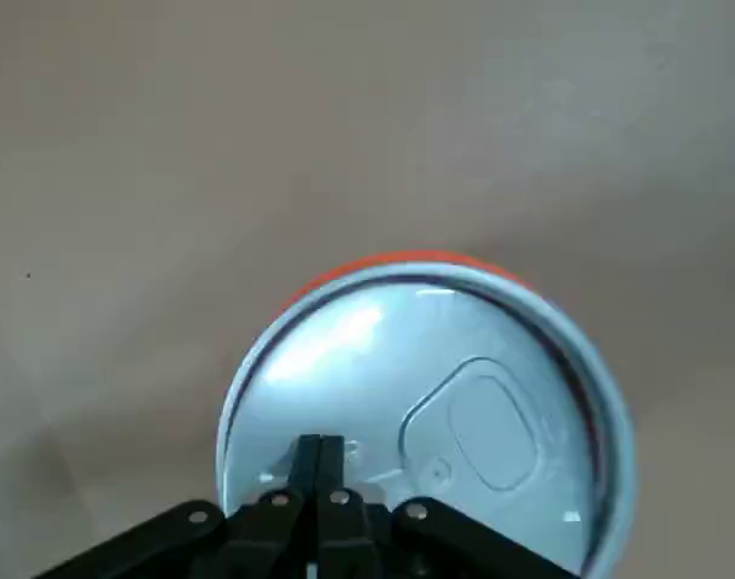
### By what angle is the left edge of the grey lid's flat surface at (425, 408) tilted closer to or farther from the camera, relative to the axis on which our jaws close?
1 deg farther from the camera

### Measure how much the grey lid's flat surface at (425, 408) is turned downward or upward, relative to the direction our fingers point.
7 deg upward

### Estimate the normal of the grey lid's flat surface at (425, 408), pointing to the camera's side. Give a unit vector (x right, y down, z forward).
[0.02, -0.02, -1.00]

